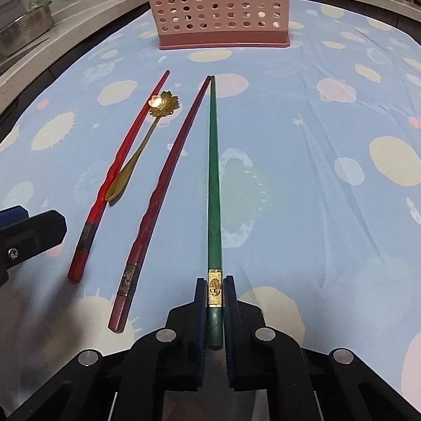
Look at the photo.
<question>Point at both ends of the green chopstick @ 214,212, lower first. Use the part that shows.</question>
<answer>216,350 and 212,75</answer>
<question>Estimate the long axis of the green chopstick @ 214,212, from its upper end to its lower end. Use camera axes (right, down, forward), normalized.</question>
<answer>x=0.00, y=0.83, z=-0.55</answer>
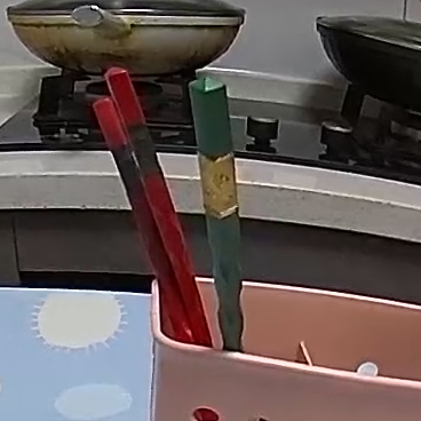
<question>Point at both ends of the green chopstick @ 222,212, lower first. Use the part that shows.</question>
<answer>231,350 and 206,75</answer>
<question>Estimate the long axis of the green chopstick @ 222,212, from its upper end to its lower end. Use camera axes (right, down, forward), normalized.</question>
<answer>x=0.06, y=0.80, z=0.60</answer>
